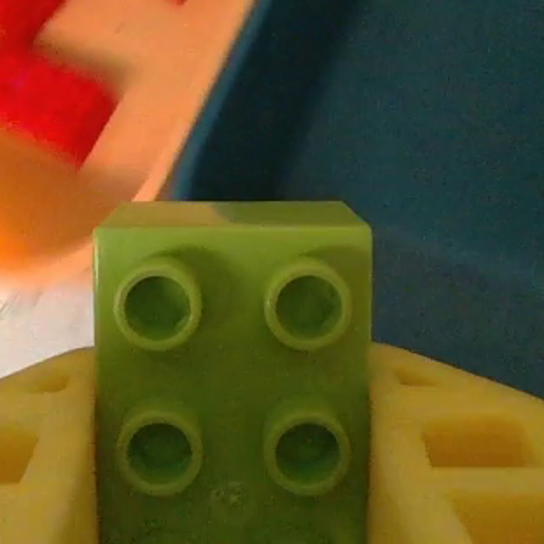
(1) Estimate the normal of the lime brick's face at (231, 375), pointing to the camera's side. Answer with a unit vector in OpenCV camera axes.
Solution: [0.05, 0.24, -0.97]
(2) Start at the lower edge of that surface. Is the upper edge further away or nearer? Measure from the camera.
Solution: nearer
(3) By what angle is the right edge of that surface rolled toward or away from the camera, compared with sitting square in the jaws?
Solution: toward the camera by 1 degree
